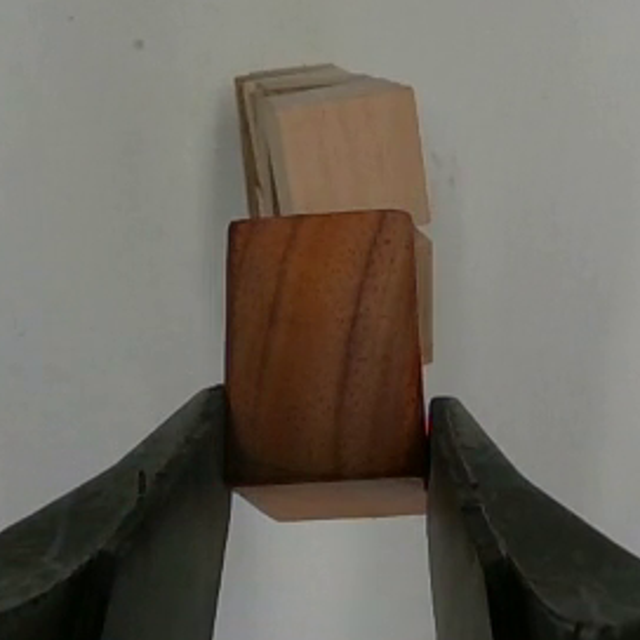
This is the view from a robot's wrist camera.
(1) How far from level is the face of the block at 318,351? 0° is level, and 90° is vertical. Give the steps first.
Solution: Normal (right, down, forward): [-0.09, -0.30, -0.95]
Up: [0.12, 0.34, -0.93]
Result: 39°
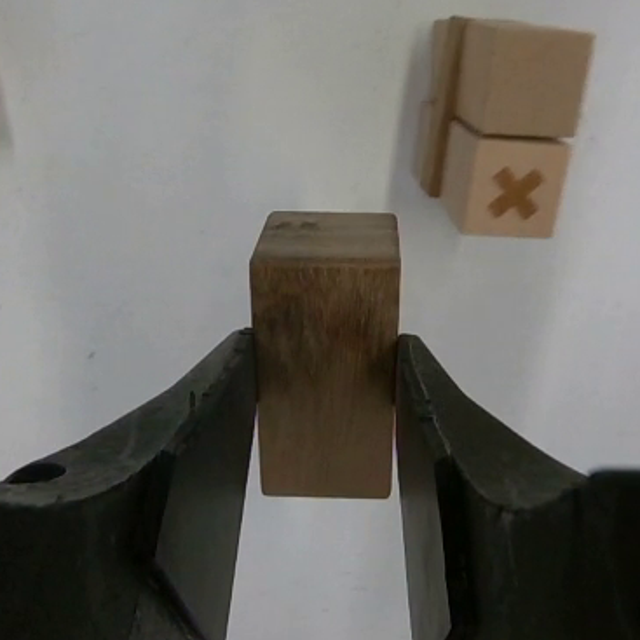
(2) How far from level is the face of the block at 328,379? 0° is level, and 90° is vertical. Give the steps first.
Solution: Normal (right, down, forward): [-0.01, 0.48, -0.88]
Up: [0.06, 0.46, -0.89]
Result: 5°
